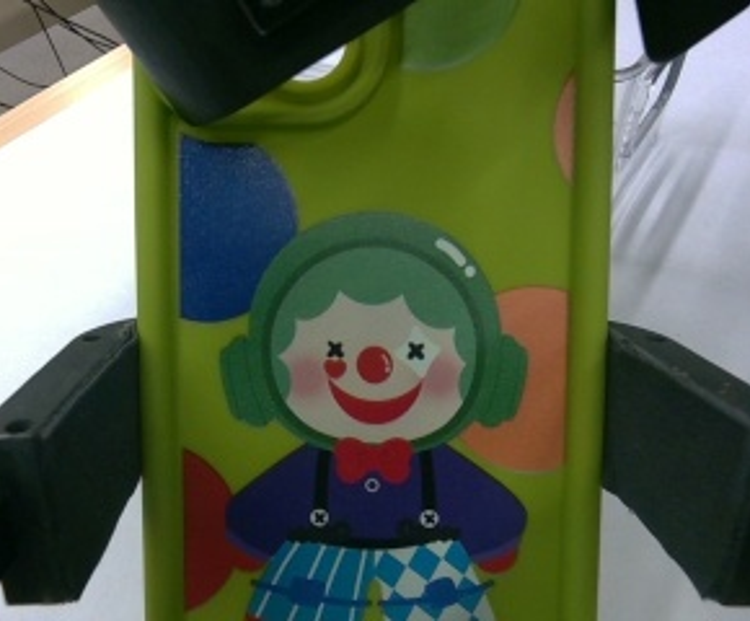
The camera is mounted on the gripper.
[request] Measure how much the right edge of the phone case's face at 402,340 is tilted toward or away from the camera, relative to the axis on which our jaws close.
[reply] toward by 1°
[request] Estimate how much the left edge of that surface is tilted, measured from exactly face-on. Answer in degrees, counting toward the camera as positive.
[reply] 8
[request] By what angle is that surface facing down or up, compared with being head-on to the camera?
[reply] down by 7°
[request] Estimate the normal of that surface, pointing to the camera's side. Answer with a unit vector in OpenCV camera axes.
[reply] [0.09, 0.07, -0.99]
